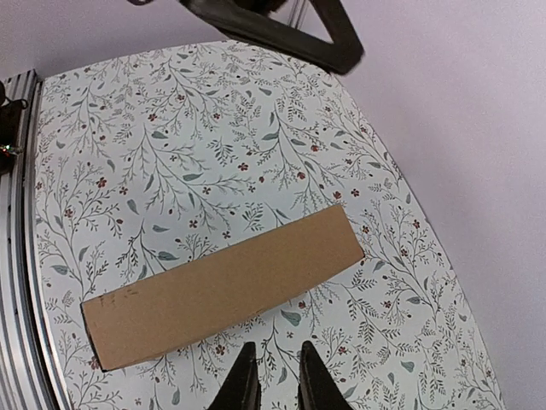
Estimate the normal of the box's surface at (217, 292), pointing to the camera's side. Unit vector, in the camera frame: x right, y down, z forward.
(0.25, -0.35, -0.90)

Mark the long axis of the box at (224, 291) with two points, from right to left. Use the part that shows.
(352, 229) and (91, 344)

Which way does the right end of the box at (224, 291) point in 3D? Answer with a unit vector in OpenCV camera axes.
(0.86, -0.34, 0.38)

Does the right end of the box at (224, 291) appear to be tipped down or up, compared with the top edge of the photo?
up

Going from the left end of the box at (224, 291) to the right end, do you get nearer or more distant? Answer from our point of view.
more distant

